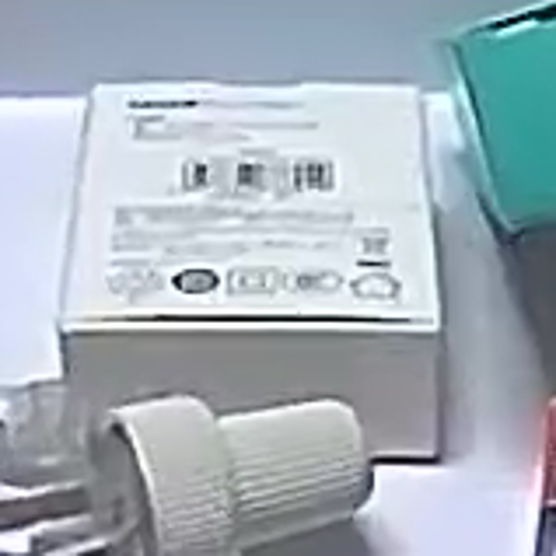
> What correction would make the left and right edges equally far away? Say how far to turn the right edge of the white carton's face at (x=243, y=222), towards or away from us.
Turn it 3 degrees away from us
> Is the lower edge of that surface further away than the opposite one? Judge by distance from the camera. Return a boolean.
False
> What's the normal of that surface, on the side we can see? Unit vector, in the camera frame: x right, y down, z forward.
(-0.01, -0.84, -0.54)
